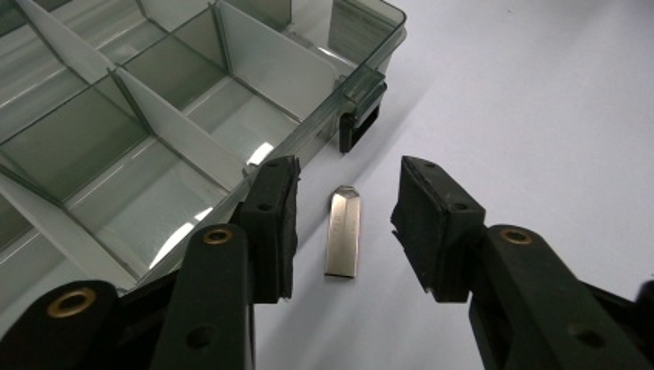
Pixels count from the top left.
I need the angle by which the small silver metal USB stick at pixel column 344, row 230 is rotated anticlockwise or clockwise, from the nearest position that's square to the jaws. clockwise by 8 degrees
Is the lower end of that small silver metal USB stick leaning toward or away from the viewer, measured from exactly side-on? toward
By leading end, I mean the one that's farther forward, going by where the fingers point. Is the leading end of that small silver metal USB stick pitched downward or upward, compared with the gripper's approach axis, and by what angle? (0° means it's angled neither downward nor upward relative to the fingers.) up by 46 degrees
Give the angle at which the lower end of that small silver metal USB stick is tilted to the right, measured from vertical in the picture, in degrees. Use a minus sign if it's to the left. -5
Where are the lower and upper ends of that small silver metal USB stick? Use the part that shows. column 340, row 276 and column 347, row 186
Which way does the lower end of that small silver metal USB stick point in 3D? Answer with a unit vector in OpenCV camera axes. [-0.10, 0.89, -0.45]
